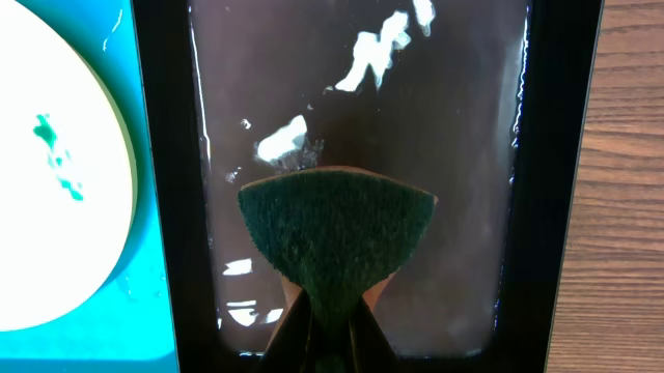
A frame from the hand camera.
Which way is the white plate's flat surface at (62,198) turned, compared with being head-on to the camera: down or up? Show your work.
Normal (right, down, forward): (-0.02, 0.24, -0.97)
Result: down
